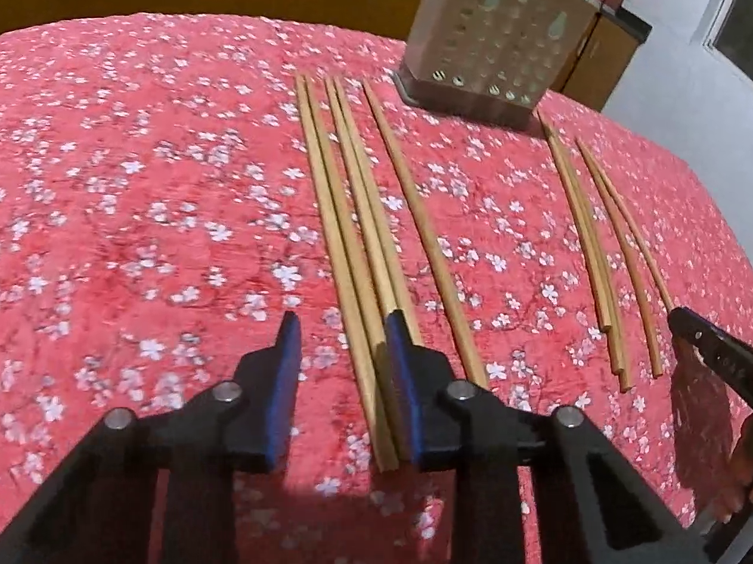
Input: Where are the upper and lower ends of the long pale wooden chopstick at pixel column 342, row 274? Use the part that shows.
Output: column 298, row 75 and column 388, row 471
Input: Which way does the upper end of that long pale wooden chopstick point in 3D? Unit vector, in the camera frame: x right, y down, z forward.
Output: [-0.24, -0.85, 0.46]
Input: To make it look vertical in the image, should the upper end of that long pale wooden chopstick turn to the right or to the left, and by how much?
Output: Turn it 13° to the right.
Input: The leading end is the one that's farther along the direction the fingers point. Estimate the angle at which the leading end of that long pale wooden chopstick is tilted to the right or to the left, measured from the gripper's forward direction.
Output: 14° to the left.
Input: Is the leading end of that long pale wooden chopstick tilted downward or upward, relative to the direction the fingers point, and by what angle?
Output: 38° upward.
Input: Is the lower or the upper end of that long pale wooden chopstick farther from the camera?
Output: The upper end.
